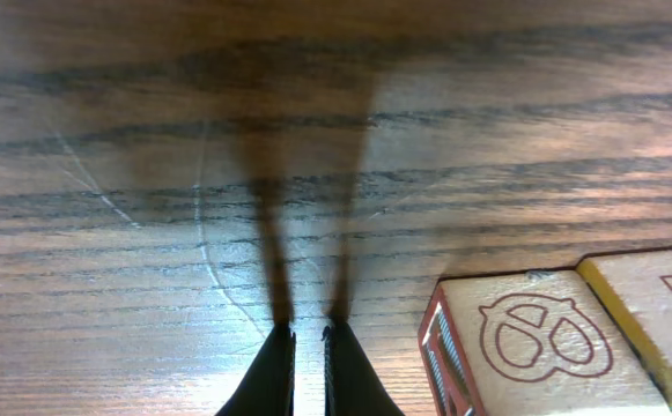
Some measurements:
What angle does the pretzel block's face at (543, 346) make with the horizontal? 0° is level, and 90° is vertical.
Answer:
88°
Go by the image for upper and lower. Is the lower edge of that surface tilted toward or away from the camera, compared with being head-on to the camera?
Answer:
Toward the camera
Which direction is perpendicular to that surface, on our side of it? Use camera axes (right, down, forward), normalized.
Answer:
(-0.04, -0.71, -0.70)
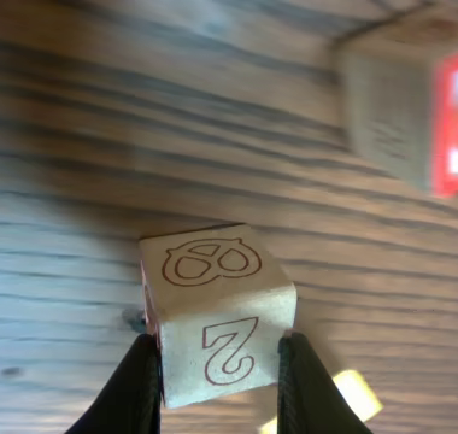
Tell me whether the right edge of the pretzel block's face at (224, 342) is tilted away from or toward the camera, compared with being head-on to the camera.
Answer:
Away from the camera
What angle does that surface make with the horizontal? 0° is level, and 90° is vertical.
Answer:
3°
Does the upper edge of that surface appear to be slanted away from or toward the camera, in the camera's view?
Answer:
Toward the camera
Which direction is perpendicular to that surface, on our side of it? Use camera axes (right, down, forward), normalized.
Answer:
(0.32, 0.44, -0.84)
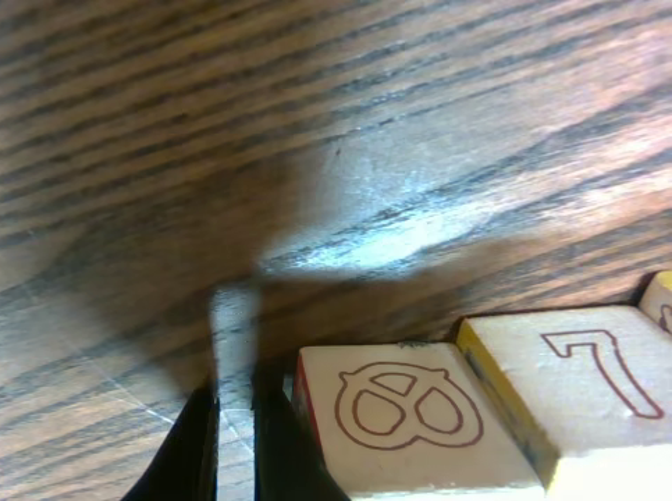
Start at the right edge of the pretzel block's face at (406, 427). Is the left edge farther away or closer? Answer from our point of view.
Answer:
Closer
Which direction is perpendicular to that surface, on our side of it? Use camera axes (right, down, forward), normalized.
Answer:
(0.12, -0.83, -0.55)
